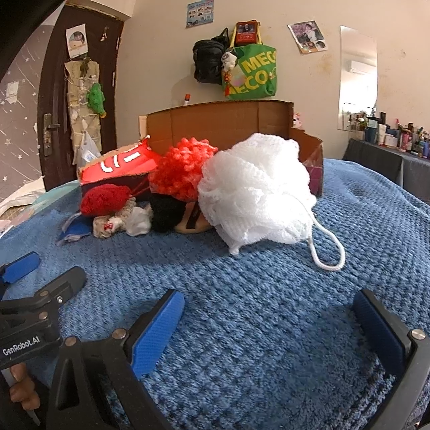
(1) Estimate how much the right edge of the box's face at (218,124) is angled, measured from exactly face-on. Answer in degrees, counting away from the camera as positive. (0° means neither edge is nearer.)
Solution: -10
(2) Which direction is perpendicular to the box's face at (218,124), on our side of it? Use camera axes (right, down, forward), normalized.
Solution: x=-0.18, y=0.42, z=-0.89
